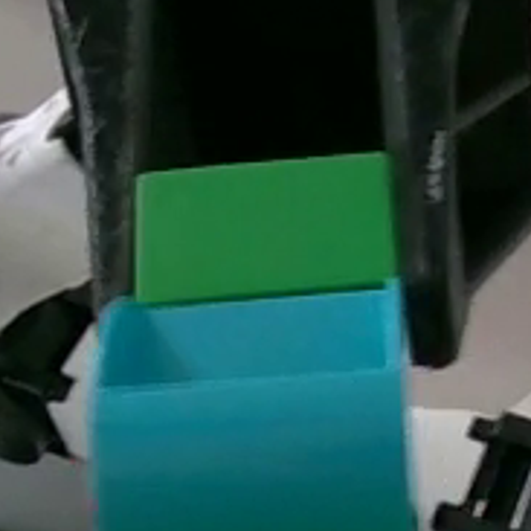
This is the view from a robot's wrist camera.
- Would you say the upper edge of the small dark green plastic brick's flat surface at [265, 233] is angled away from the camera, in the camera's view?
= yes
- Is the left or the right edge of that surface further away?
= the left edge
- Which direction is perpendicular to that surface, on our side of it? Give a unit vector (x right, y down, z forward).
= [-0.15, -0.58, -0.80]
